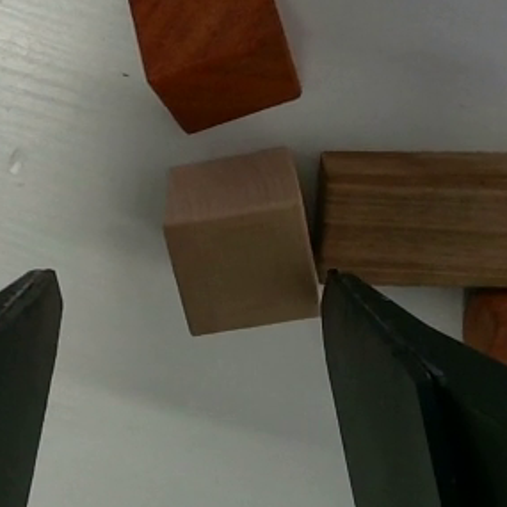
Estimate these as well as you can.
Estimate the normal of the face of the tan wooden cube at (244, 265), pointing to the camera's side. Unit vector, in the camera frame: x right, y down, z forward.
x=0.06, y=0.44, z=-0.89
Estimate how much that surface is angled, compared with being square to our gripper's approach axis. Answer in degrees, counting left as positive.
1
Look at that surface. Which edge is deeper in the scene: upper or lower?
the lower edge
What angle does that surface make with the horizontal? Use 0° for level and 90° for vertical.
4°
